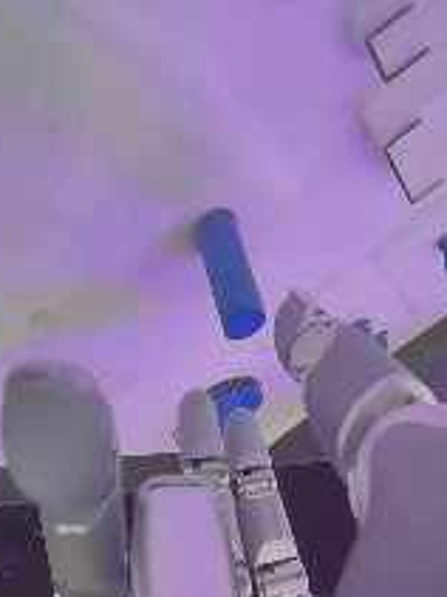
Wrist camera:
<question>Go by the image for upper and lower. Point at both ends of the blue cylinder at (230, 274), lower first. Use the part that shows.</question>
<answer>(250, 335) and (210, 212)</answer>
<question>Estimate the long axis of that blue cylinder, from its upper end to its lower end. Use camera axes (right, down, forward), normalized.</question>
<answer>[0.29, 0.74, -0.61]</answer>
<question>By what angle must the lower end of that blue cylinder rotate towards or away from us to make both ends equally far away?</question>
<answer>turn it away from us by 40°</answer>
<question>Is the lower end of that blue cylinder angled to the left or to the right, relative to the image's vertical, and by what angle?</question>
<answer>to the right by 18°</answer>
